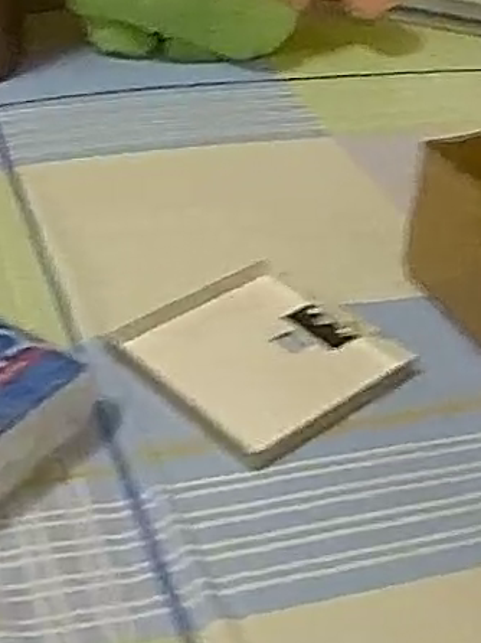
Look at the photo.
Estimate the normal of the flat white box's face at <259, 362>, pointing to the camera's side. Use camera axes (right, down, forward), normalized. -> [0.06, -0.80, -0.59]
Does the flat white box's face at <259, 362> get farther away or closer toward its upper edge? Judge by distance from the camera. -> Farther away
